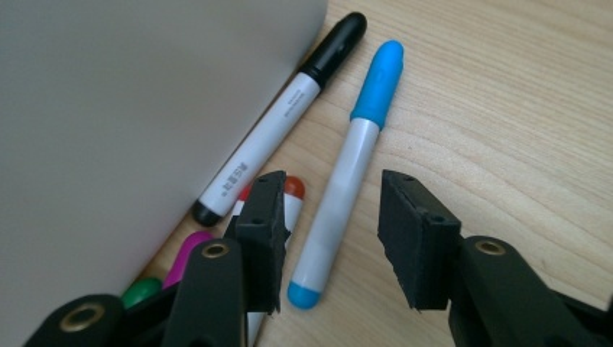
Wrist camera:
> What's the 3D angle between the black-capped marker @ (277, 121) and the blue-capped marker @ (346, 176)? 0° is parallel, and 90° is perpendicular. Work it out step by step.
Ends: lower (198, 222); upper (362, 15)
Axis, upper to lower (right, down, forward): (-0.60, 0.79, -0.14)
Other ends: upper (394, 40); lower (299, 308)
Other axis, lower to upper: (0.35, -0.92, 0.18)
Result: 16°
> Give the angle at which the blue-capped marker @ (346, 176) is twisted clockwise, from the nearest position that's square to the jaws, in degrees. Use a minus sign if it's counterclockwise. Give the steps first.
Ends: upper (394, 40); lower (299, 308)
Axis, lower to upper (right, down, forward): (0.35, -0.92, 0.18)
Fingers: (-0.01, -0.31, 0.95)
Result: 23
